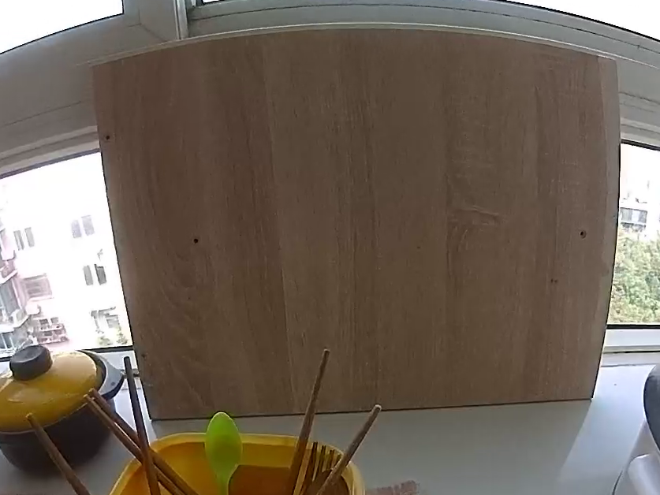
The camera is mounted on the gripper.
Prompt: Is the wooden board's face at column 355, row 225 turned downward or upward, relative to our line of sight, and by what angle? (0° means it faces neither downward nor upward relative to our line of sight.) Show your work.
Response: Normal (right, down, forward): x=0.04, y=0.19, z=-0.98
Result: Down by 8°

